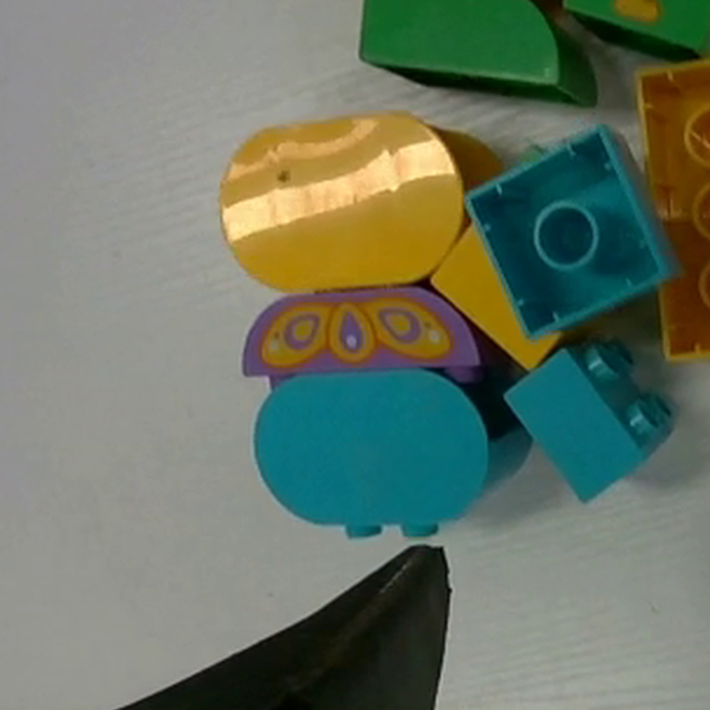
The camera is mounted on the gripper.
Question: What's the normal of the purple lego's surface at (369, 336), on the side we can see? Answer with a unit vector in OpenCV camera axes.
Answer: (-0.48, 0.10, -0.87)

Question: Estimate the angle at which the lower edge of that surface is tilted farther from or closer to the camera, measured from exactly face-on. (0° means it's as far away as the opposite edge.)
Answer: 5° farther from the camera.

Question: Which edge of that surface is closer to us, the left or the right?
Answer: The right edge.

